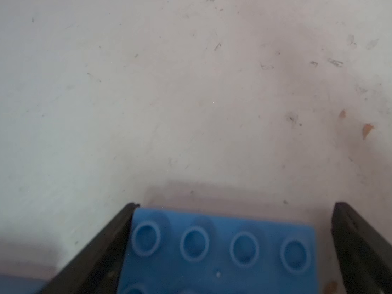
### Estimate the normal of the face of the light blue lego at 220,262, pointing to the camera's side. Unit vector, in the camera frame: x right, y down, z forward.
(-0.16, -0.23, -0.96)

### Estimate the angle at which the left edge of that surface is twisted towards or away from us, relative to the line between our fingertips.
away by 2 deg

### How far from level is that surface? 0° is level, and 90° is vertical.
3 deg

